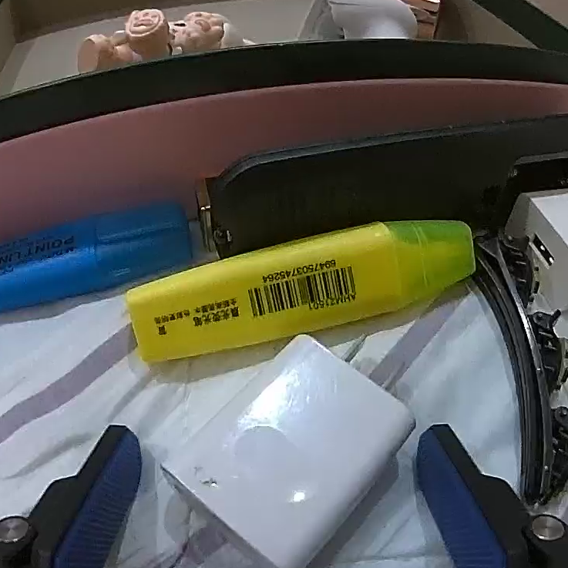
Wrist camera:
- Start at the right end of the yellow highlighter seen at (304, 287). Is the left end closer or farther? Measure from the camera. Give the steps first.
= Ends: left (133, 330); right (474, 246)
Axis, right to left (right, down, forward): (-0.96, 0.23, -0.17)
Result: closer
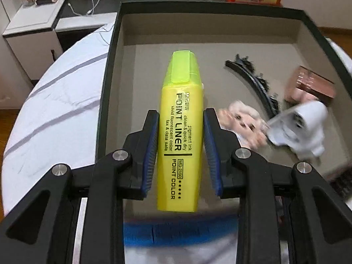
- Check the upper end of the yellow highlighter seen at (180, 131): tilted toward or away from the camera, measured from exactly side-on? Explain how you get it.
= Ends: upper (184, 50); lower (174, 212)
Axis, lower to upper (right, down, forward): (0.07, -0.96, 0.26)
Result: away
